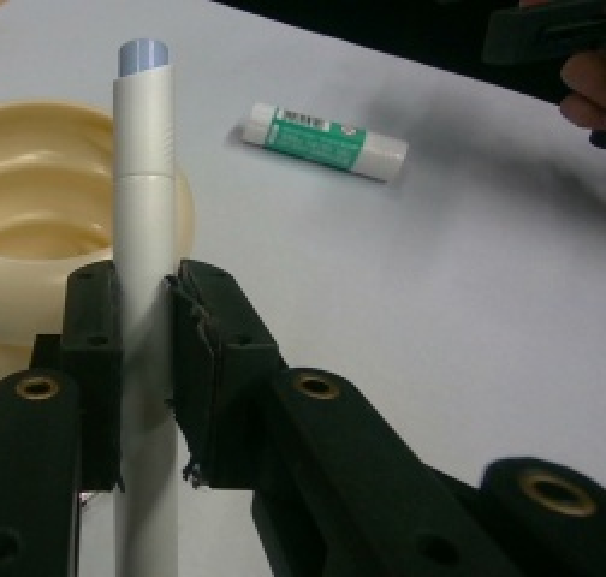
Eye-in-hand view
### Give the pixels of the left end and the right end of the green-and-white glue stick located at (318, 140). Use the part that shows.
(241, 119) and (402, 163)

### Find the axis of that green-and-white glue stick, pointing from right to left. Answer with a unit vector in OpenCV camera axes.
(-0.93, -0.33, -0.16)

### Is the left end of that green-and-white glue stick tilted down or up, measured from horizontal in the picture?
Up

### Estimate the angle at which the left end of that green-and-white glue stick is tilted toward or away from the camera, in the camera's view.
6° toward

